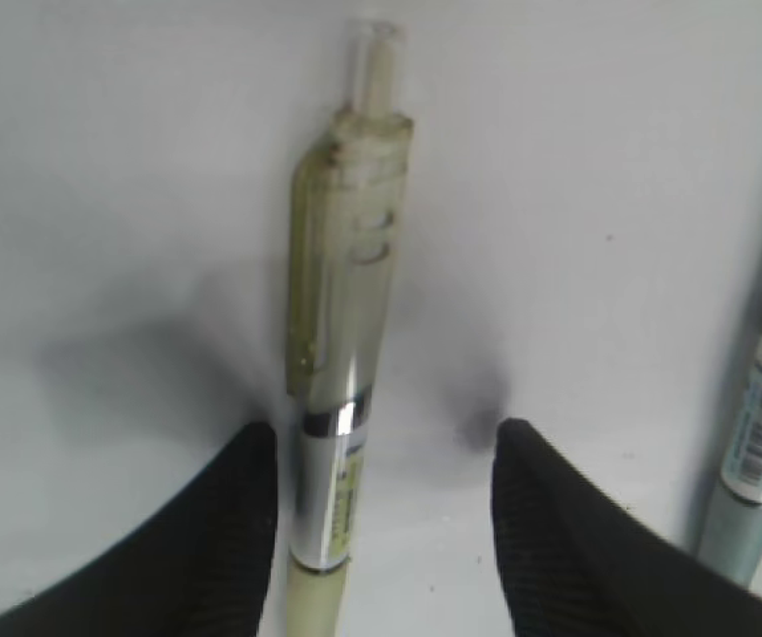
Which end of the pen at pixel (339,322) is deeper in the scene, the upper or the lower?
Lower.
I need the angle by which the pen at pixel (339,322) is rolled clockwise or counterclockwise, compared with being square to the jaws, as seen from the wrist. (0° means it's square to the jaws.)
5 degrees clockwise.
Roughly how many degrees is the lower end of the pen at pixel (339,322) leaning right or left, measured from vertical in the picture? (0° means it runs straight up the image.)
5 degrees left.
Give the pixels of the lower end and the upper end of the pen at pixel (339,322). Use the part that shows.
(311,636) and (366,20)
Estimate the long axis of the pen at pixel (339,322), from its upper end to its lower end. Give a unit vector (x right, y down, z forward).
x=-0.11, y=0.87, z=0.47
